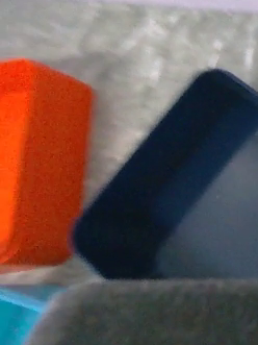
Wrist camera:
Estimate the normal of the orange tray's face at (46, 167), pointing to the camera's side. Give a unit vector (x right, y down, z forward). x=0.72, y=-0.14, z=-0.68
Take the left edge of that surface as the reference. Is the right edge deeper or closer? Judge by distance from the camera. deeper
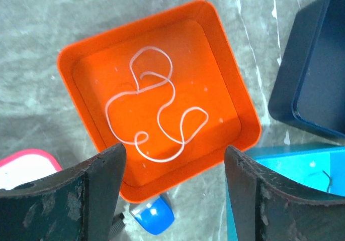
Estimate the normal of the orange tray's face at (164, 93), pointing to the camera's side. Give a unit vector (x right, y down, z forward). x=0.16, y=0.04, z=-0.99
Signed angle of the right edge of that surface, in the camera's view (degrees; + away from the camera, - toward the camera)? 7
